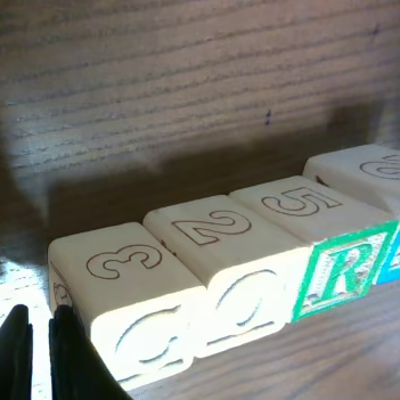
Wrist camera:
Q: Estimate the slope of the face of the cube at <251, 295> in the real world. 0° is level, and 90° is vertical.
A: 3 degrees
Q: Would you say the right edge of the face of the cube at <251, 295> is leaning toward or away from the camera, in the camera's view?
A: Away from the camera
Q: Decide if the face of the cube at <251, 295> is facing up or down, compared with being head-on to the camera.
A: Down
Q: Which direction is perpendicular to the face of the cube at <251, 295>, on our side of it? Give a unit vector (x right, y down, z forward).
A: [0.62, 0.38, -0.69]
